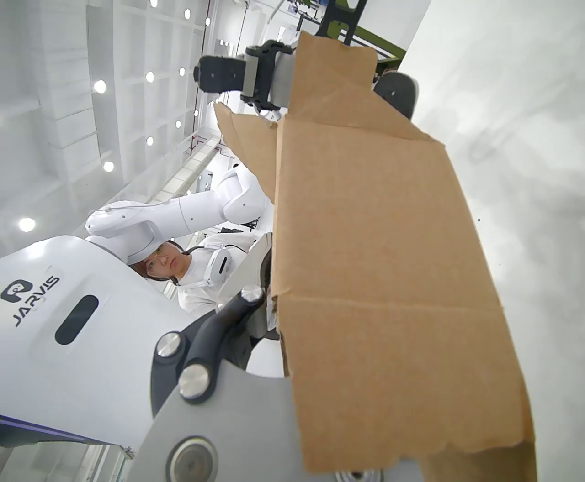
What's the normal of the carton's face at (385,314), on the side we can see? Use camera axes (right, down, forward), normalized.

(0.05, -0.40, -0.92)

